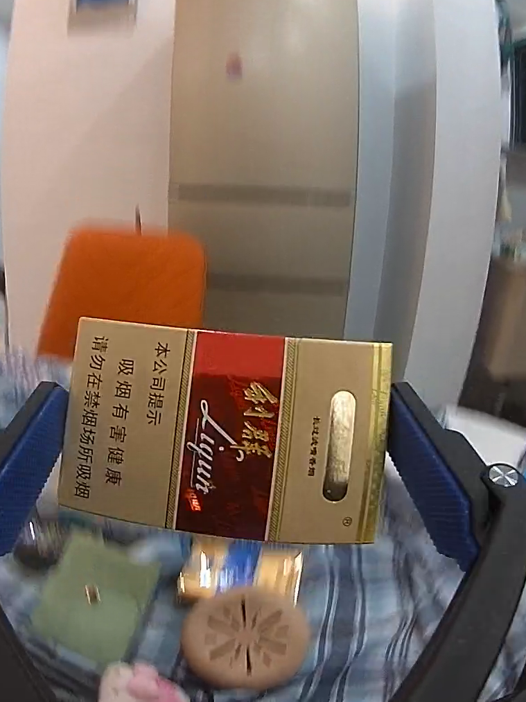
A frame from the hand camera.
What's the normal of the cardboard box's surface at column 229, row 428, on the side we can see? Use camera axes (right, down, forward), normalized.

(0.00, -0.15, -0.99)

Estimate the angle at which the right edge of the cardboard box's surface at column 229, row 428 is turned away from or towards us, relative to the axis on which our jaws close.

5° towards

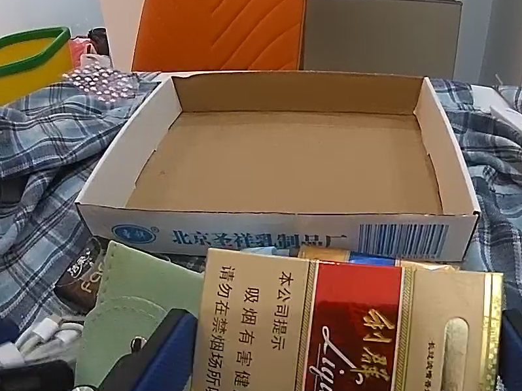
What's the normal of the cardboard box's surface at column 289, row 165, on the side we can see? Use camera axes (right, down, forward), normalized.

(-0.10, -0.76, -0.65)

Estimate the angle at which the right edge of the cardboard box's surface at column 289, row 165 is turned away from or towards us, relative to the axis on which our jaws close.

2° away

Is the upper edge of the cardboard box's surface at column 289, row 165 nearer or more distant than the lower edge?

more distant

